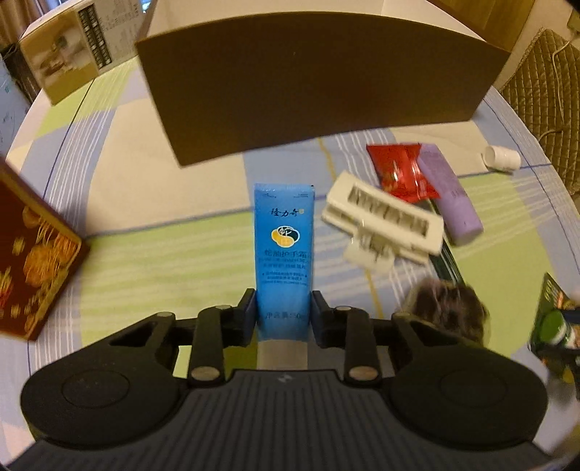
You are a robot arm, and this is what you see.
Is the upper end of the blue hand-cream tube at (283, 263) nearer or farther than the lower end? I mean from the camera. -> Nearer.
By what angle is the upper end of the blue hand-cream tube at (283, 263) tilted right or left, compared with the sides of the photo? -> Right by 2°.
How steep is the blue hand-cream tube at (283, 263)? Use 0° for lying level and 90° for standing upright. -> 43°.
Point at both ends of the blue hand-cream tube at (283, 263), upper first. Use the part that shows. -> (287, 184) and (280, 341)
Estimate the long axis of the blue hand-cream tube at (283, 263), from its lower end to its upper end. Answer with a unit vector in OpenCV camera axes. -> [0.04, -0.94, -0.33]
